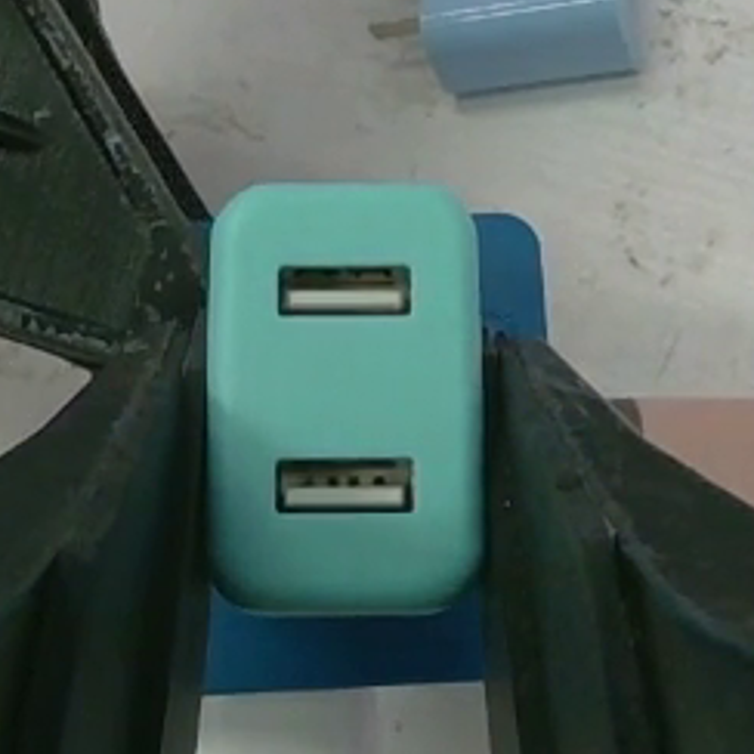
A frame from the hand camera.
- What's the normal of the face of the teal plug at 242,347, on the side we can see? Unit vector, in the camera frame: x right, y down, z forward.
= (0.04, -0.13, -0.99)
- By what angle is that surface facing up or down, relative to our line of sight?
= up by 9 deg
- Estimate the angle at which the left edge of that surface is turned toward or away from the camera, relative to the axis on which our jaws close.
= toward the camera by 2 deg
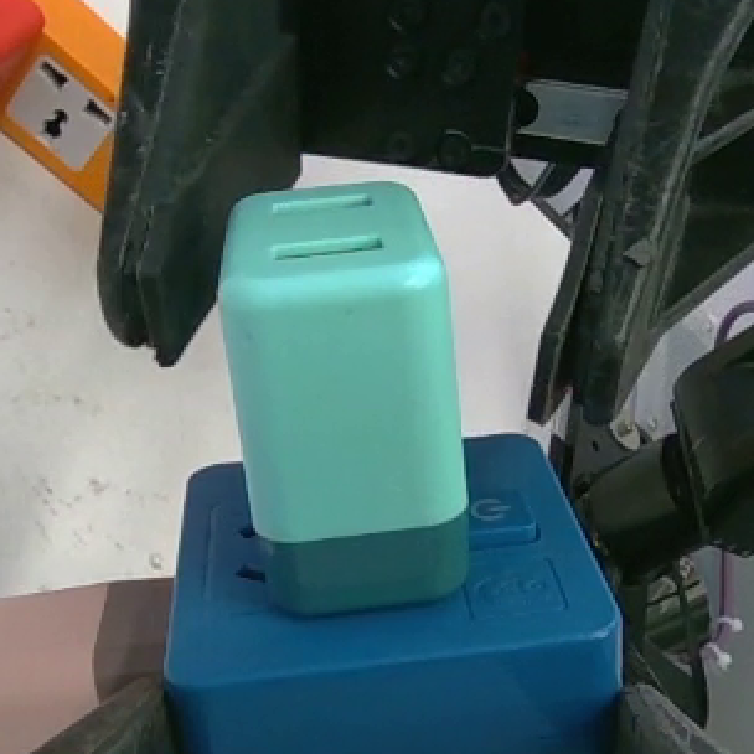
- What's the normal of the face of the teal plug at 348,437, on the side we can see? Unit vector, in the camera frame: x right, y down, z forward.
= (0.01, 0.37, -0.93)
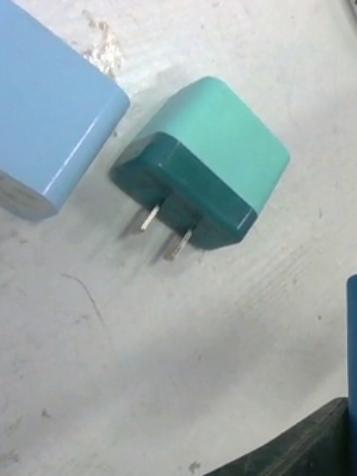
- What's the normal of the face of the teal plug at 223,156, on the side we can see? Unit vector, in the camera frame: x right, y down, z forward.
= (0.49, -0.18, -0.85)
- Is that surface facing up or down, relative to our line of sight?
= up
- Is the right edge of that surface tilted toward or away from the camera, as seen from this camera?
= away from the camera
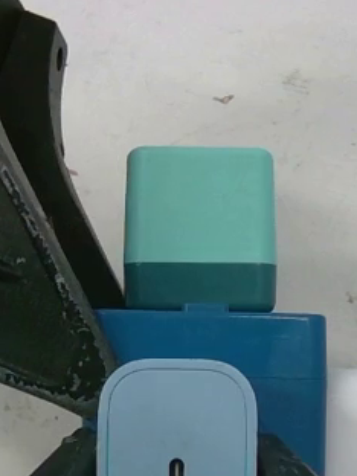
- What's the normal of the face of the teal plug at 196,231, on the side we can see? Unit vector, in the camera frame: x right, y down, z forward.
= (0.05, -0.32, -0.94)
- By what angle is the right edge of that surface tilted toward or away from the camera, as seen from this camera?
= away from the camera by 5 deg
